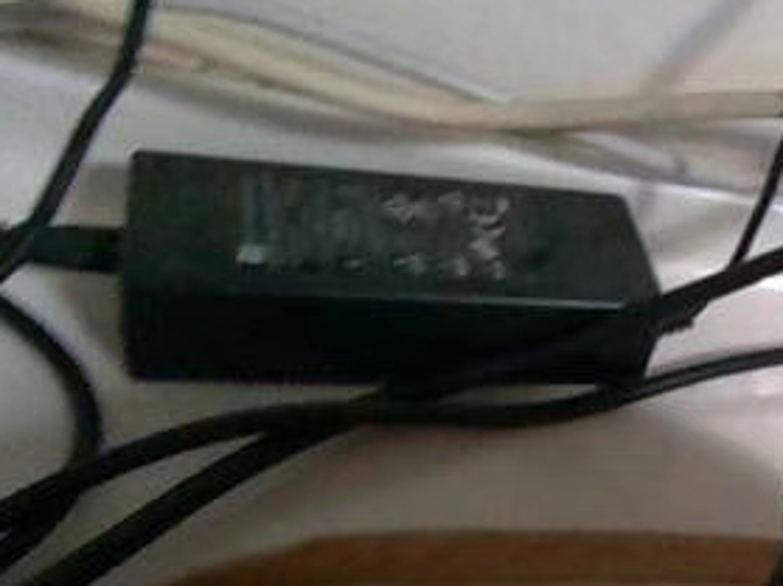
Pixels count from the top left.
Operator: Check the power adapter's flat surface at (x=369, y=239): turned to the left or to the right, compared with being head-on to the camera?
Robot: To the right.
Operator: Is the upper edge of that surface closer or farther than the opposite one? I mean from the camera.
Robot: Farther.
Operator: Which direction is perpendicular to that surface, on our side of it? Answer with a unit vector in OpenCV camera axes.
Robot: [0.13, -0.74, -0.66]
